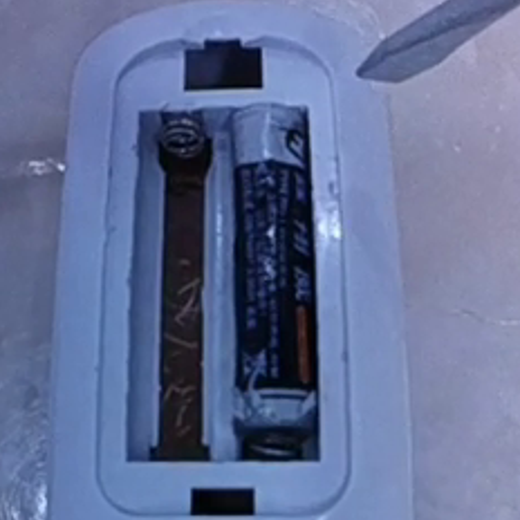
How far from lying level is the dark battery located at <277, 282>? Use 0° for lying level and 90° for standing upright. 7 degrees
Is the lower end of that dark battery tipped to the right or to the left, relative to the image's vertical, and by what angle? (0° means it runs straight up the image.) Right by 1 degree
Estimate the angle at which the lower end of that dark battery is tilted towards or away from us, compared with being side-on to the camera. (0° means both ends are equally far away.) Towards by 23 degrees
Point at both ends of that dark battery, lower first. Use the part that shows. <279, 458> and <272, 105>
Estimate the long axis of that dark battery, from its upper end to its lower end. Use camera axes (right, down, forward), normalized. x=0.01, y=0.92, z=-0.39
